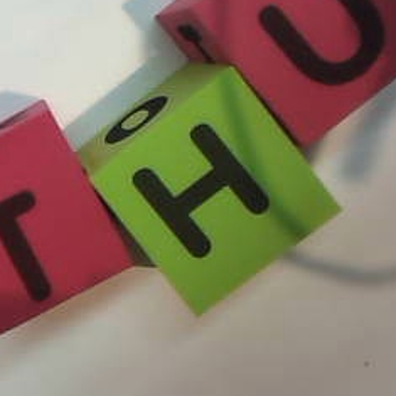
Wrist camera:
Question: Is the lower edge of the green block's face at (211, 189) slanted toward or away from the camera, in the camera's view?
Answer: away from the camera

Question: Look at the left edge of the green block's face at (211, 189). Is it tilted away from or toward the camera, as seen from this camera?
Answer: toward the camera

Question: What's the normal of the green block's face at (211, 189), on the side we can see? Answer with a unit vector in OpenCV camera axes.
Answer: [0.24, 0.18, -0.96]

